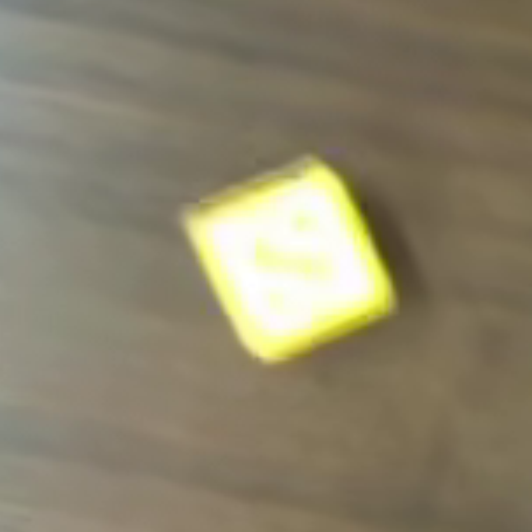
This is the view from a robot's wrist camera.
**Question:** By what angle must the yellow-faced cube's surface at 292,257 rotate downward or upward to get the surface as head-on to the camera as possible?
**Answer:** Turn it 4° upward.

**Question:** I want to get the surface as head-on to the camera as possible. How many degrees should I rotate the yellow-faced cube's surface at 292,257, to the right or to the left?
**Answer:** Turn it 1° to the left.

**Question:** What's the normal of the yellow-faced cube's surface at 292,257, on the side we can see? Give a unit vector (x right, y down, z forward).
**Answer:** (0.00, 0.08, -1.00)

